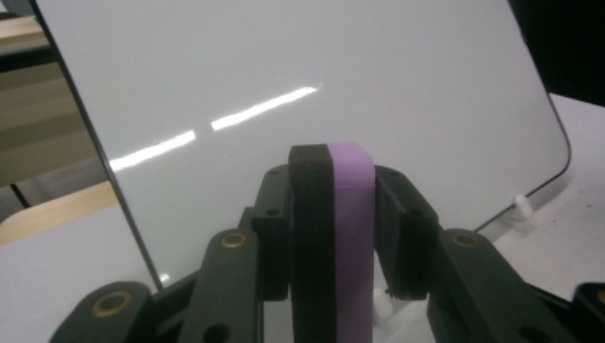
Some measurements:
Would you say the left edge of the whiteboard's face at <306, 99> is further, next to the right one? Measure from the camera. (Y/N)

N

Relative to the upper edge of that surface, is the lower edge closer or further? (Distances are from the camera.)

closer

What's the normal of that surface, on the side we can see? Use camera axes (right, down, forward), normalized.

x=0.31, y=-0.14, z=-0.94

